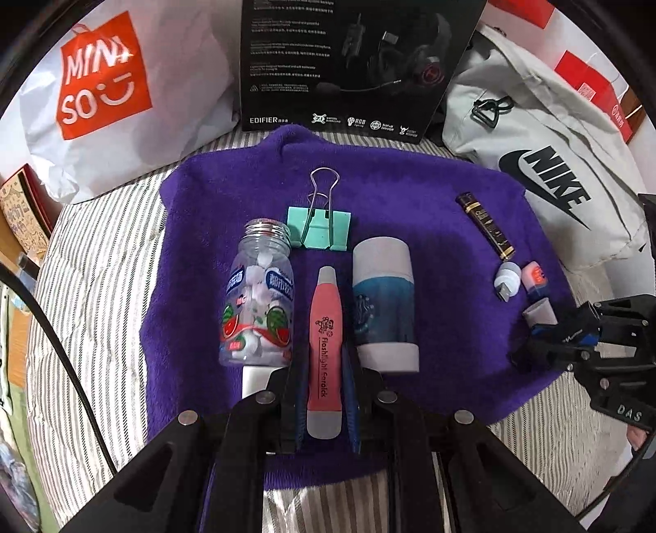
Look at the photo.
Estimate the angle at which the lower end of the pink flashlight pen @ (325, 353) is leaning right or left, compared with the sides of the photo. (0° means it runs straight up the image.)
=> Left by 2 degrees
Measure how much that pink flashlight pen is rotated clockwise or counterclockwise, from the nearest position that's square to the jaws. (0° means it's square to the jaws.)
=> Clockwise by 2 degrees
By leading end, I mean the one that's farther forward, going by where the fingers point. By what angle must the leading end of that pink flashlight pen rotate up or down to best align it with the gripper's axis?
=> Turn it down by 52 degrees
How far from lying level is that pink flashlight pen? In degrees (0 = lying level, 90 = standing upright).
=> 1 degree
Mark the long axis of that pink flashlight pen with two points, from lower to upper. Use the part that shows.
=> (322, 439) and (328, 266)
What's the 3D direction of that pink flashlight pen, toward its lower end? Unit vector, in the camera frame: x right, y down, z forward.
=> x=-0.03, y=0.89, z=-0.45
